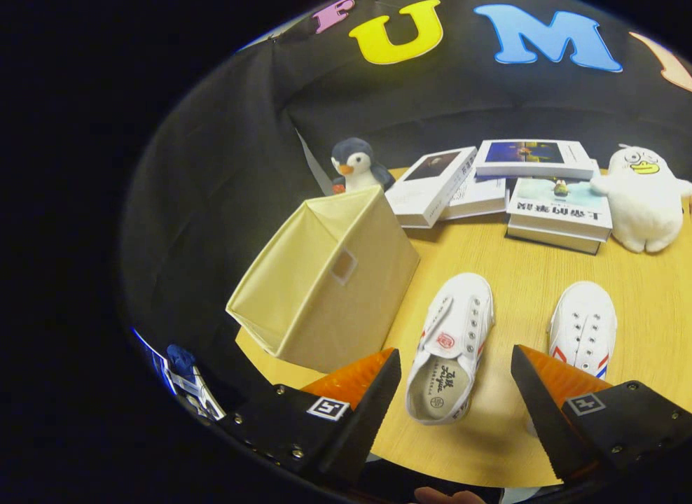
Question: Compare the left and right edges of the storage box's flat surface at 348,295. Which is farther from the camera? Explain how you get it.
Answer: Normal (right, down, forward): (0.72, 0.10, -0.68)
Result: Right.

